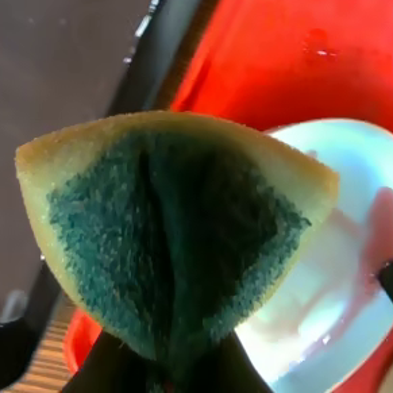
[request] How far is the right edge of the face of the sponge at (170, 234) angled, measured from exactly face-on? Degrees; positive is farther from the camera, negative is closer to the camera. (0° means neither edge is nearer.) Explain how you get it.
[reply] Normal (right, down, forward): [0.06, -0.16, -0.99]
Result: 0
